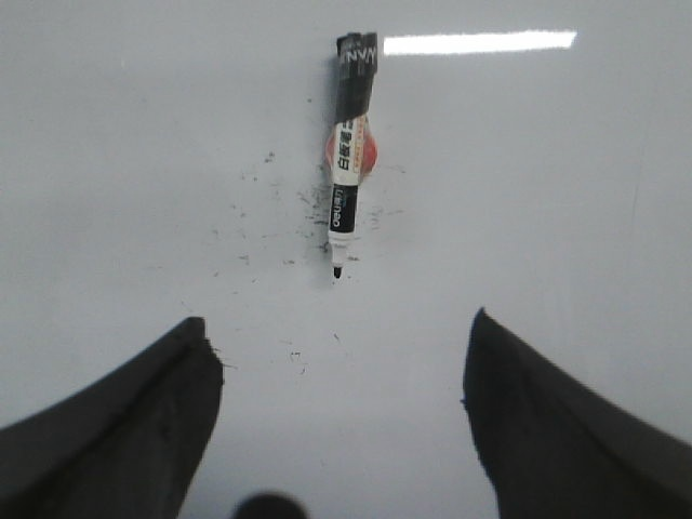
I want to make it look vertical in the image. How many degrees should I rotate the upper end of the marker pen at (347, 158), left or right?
Turn it 6 degrees left
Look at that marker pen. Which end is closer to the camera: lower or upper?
Upper
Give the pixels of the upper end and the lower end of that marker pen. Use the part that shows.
(361, 31) and (335, 277)
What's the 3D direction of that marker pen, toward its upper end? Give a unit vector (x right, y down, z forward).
x=0.10, y=-0.88, z=-0.47
